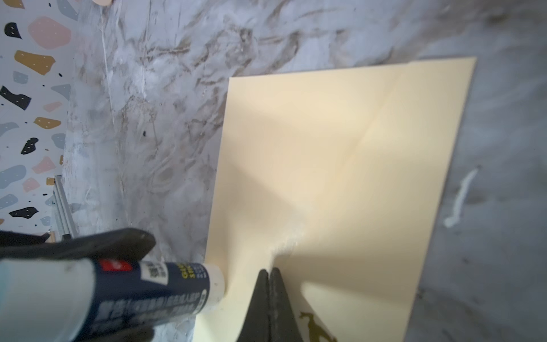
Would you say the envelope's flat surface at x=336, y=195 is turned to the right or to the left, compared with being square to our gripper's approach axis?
to the left
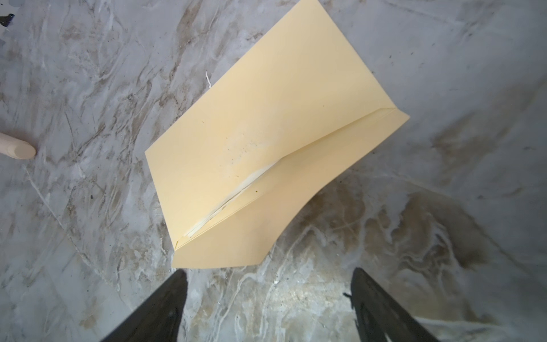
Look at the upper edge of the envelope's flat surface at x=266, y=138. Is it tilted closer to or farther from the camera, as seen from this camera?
farther from the camera
